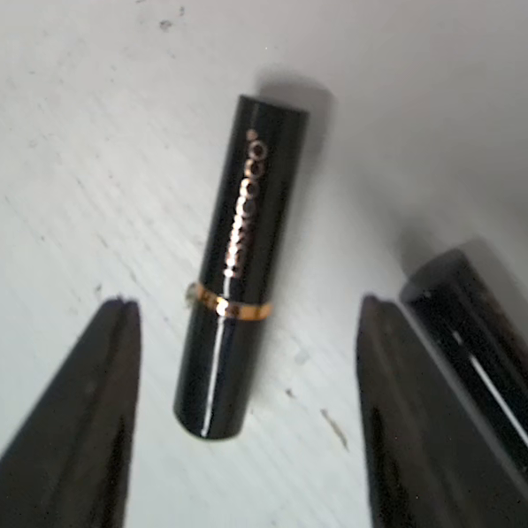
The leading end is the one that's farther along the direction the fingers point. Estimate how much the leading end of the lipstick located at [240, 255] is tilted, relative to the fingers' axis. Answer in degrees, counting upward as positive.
59
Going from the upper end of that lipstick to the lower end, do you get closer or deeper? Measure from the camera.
deeper
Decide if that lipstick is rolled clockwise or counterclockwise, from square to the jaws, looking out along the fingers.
clockwise
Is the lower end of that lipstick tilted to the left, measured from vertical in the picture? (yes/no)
yes
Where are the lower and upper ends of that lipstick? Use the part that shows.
[200, 437] and [274, 104]
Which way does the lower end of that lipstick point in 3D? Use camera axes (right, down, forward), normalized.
(-0.25, 0.92, 0.30)
